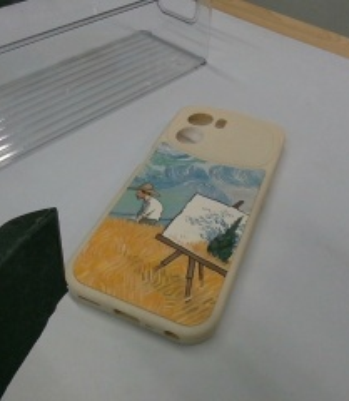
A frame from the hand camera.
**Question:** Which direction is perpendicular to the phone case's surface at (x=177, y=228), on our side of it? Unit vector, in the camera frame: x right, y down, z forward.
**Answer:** (0.00, -0.66, -0.75)

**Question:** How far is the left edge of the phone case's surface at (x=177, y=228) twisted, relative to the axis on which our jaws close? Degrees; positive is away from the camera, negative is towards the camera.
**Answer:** -2

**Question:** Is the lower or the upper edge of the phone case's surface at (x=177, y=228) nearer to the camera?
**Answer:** Lower.

